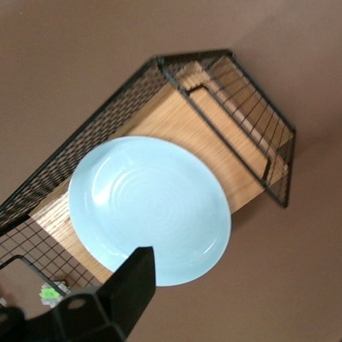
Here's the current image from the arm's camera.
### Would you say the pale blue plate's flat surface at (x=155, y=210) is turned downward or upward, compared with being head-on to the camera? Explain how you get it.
Normal (right, down, forward): x=-0.34, y=0.36, z=-0.87
Result: down

